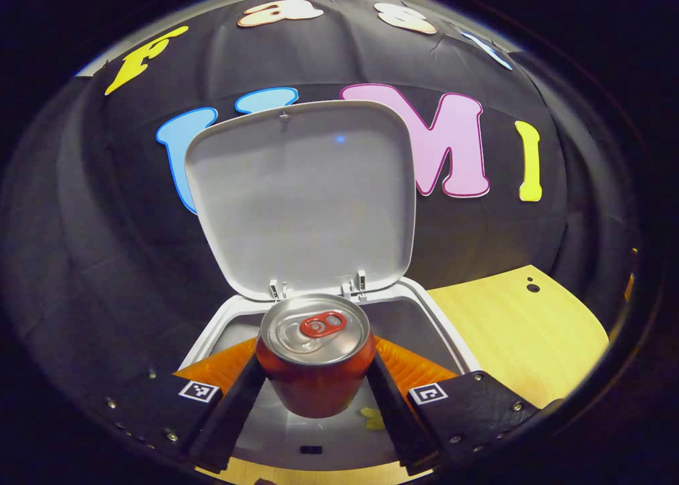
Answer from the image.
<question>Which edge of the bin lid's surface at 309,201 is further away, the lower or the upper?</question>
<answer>the lower edge</answer>
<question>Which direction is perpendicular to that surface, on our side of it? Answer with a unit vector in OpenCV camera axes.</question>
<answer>[0.16, 0.44, -0.88]</answer>
